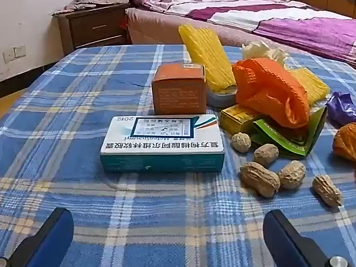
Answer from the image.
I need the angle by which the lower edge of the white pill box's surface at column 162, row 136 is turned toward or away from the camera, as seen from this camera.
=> toward the camera by 52 degrees
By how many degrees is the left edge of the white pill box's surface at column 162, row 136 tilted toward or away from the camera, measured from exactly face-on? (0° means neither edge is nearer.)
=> away from the camera by 4 degrees
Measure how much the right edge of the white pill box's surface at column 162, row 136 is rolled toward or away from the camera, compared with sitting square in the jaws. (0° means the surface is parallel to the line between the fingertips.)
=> toward the camera by 2 degrees
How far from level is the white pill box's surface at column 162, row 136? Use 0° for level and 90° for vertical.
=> 2 degrees
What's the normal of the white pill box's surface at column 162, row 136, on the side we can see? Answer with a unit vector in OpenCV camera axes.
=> x=-0.01, y=-0.80, z=-0.60
